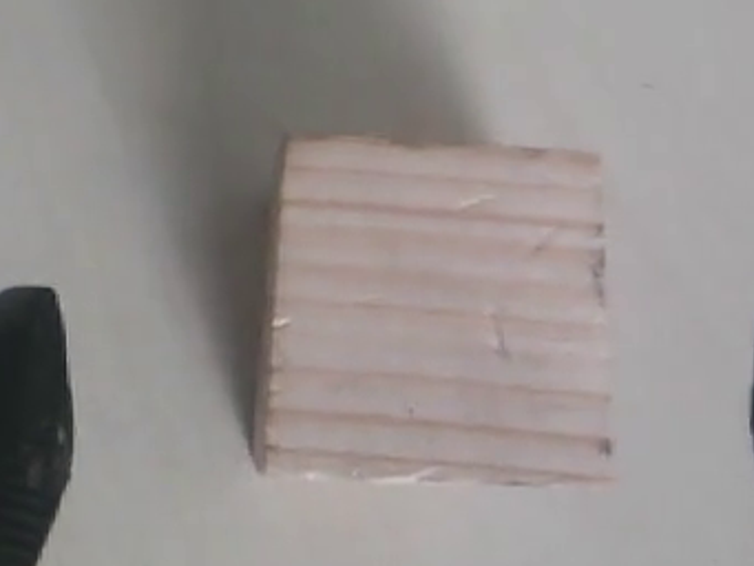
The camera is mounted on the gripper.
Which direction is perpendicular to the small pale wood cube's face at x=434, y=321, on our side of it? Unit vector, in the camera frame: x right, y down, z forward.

x=0.15, y=-0.12, z=-0.98

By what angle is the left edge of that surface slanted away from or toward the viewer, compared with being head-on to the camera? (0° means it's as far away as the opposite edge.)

Toward by 12°.

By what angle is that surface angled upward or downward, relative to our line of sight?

Up by 5°.

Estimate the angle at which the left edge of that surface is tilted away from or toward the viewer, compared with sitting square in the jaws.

Toward by 9°.

